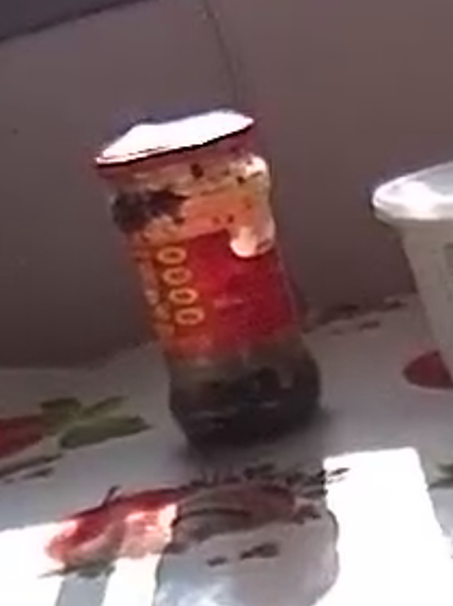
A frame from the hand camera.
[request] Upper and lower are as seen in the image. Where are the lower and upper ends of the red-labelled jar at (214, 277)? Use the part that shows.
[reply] (260, 439) and (167, 117)
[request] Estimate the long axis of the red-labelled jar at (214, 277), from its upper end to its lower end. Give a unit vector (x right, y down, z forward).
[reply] [0.26, 0.93, 0.25]
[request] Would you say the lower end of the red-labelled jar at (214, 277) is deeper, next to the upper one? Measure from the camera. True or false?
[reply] true
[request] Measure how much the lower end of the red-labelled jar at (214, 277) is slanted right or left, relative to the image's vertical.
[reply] right by 16 deg
